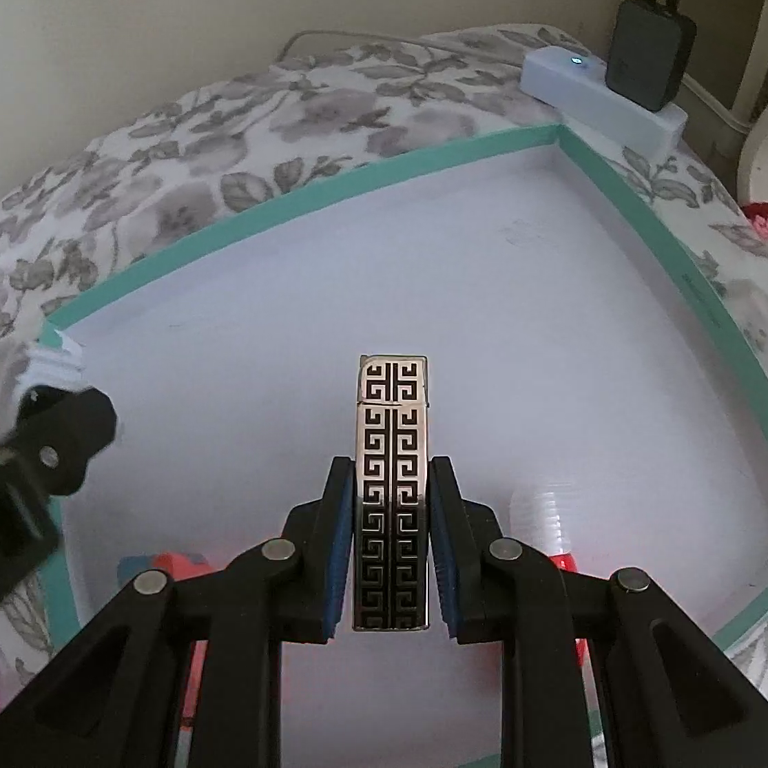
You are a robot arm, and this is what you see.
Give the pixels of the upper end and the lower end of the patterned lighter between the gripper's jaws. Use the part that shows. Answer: <390, 354> and <393, 632>
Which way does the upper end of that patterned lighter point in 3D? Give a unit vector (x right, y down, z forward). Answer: x=-0.01, y=-0.95, z=0.32
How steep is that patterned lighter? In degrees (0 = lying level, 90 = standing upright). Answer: 4°
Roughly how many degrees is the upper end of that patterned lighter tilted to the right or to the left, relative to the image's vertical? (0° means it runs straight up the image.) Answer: 1° to the left
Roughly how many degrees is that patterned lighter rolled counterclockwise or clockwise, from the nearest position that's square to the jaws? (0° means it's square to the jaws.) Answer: 1° counterclockwise
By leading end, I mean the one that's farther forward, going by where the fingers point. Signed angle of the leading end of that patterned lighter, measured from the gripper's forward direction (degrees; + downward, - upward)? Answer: -53
